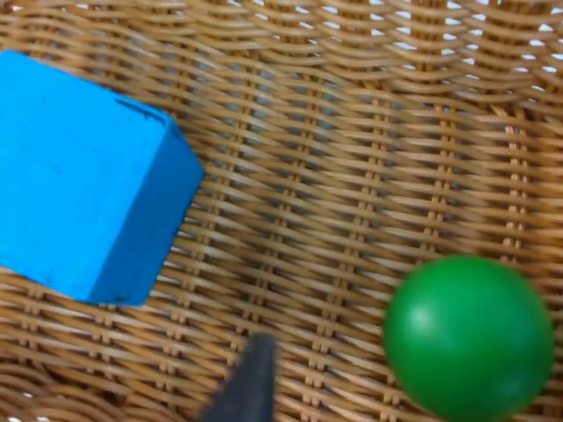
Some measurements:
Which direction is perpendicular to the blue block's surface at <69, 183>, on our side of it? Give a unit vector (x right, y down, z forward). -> x=-0.01, y=-0.22, z=-0.98
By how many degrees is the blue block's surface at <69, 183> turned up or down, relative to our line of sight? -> Up by 16°.
